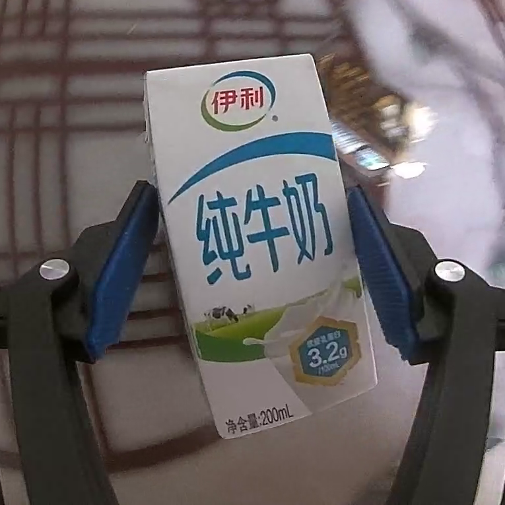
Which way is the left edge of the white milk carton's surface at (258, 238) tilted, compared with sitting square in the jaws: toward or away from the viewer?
Toward the viewer
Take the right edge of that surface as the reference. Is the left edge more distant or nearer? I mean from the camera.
Nearer
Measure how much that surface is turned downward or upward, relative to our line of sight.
Downward by 4°
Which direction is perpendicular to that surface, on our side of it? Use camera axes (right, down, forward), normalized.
x=0.20, y=0.10, z=-0.97
